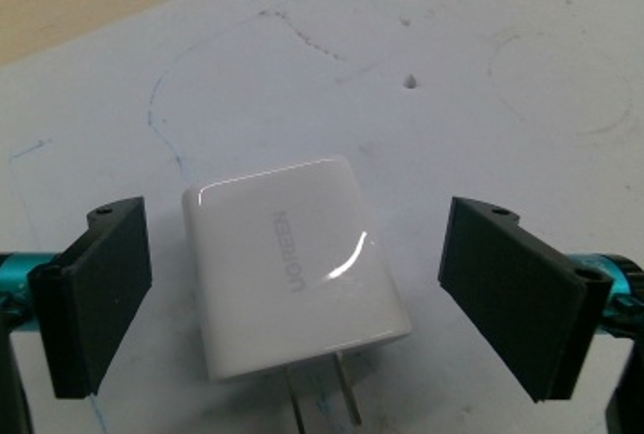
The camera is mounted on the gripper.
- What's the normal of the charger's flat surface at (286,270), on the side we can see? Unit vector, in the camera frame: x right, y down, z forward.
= x=0.12, y=-0.40, z=-0.91
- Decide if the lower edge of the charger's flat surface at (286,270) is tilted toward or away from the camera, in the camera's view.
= toward
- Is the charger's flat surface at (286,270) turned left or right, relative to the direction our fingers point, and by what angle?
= 2° left
